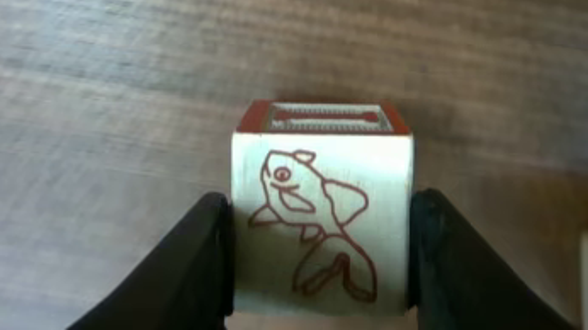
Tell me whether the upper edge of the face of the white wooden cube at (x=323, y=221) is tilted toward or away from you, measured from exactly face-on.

Toward.

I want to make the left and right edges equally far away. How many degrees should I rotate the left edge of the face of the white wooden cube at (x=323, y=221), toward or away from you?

Turn it 1 deg toward me.

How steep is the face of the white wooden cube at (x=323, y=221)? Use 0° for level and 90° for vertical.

3 deg.

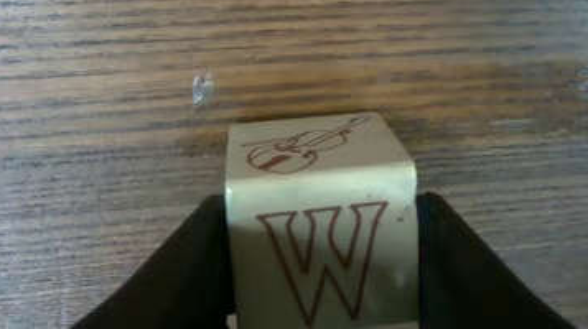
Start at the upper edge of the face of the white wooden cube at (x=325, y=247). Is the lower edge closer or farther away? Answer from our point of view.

Farther away.

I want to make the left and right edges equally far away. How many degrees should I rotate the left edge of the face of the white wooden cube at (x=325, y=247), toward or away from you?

Turn it 6 deg away from me.

